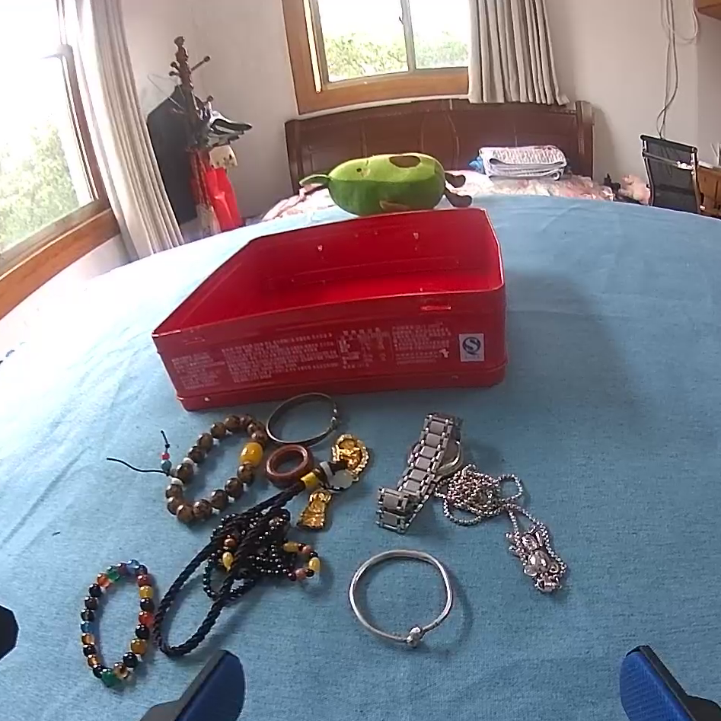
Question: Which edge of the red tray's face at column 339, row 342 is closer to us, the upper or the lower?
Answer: the upper edge

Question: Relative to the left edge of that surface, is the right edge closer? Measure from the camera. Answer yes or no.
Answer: yes

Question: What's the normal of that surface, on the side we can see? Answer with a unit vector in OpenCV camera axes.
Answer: [-0.16, 0.50, -0.85]

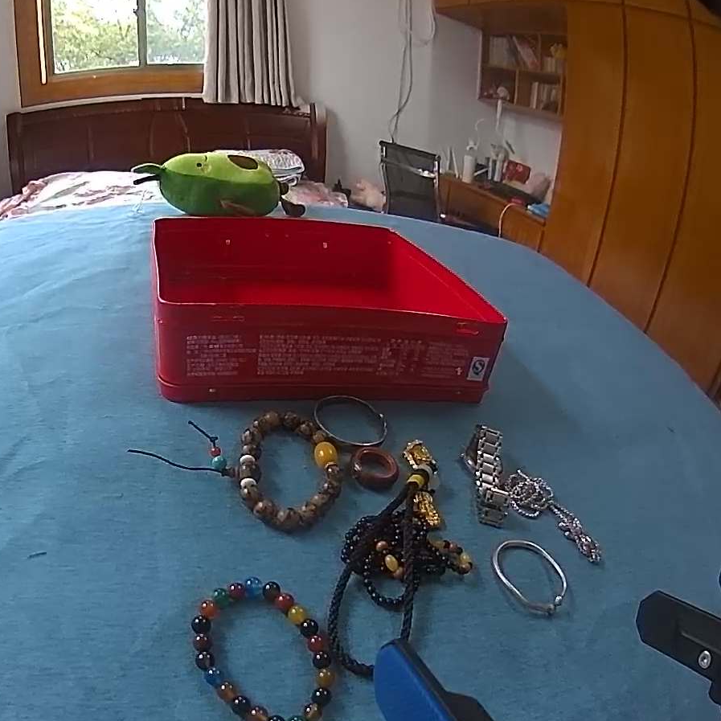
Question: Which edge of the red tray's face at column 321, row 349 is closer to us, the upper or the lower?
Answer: the upper edge

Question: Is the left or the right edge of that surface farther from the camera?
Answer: the right edge

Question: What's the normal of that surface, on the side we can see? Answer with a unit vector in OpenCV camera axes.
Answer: [0.34, 0.48, -0.81]

